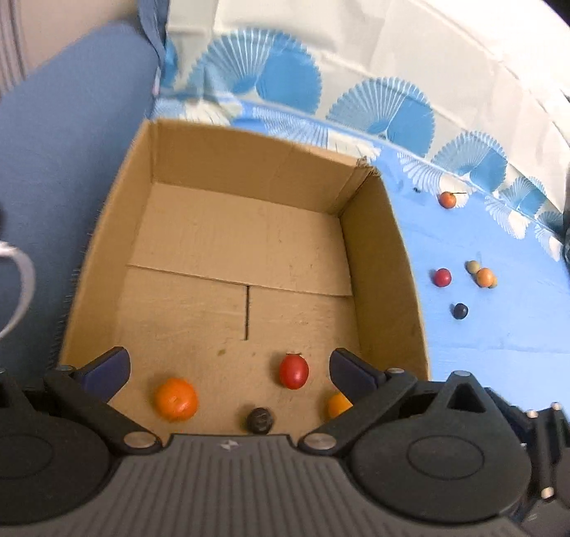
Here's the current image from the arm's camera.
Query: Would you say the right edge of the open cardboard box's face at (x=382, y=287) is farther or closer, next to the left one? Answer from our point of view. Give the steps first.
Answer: Normal (right, down, forward): [-0.93, -0.16, -0.33]
Result: closer
